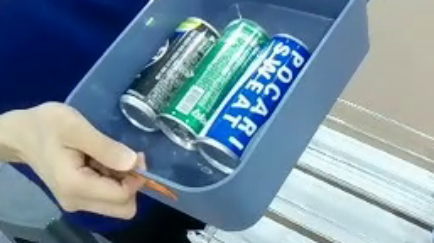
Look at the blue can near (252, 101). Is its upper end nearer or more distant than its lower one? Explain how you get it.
Ends: upper (297, 39); lower (209, 163)
Axis, lower to upper (right, down, forward): (0.54, -0.77, 0.34)
Result: more distant
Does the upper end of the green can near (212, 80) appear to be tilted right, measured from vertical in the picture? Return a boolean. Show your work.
Ends: upper (256, 23); lower (169, 137)
Result: true
